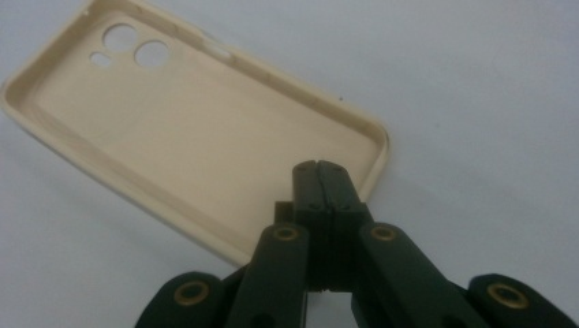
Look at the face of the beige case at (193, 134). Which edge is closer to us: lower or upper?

The lower edge.

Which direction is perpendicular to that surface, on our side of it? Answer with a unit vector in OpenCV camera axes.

(-0.01, -0.30, -0.95)

